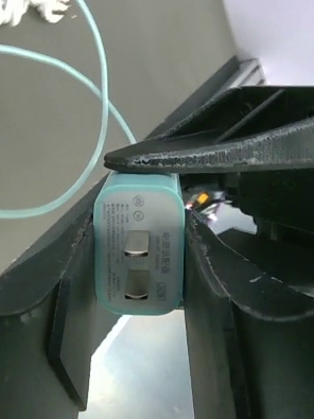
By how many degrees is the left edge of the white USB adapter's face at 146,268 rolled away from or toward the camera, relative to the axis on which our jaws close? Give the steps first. Normal (right, down, forward): x=0.03, y=0.27, z=-0.96
Line between the fingertips: x=1.00, y=0.00, z=0.03
Result: 0 degrees
